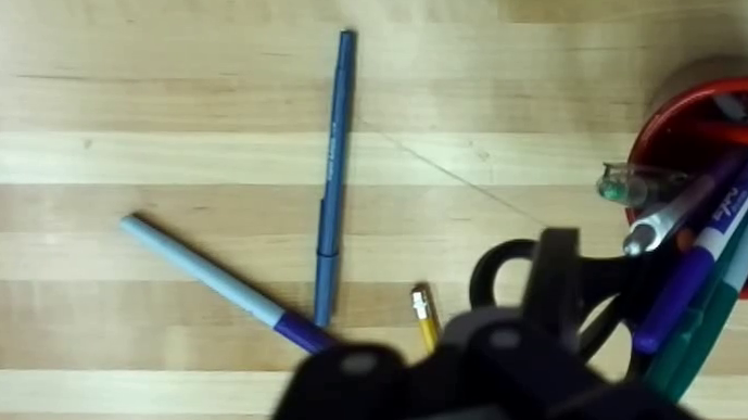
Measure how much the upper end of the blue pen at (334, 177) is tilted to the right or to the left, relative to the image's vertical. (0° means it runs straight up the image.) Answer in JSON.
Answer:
{"direction": "right", "degrees": 5}
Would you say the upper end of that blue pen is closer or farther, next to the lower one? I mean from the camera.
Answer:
Closer.
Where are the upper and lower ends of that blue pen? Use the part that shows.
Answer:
(347, 29) and (322, 326)
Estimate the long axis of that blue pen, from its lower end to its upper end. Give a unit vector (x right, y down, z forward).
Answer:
[0.08, -0.93, -0.36]
